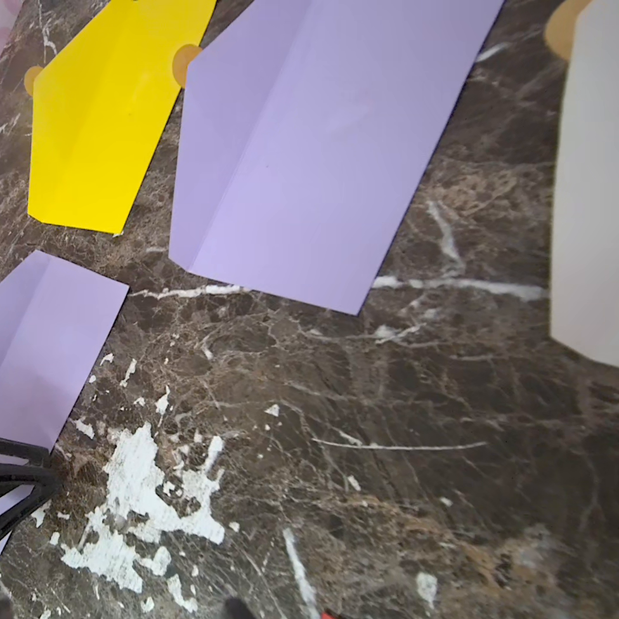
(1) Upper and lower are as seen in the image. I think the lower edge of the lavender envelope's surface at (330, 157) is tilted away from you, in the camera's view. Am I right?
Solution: No
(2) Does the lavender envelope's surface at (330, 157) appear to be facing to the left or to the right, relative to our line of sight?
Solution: Left
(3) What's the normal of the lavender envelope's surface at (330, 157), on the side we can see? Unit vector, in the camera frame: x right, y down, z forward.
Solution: [-0.24, -0.38, -0.89]
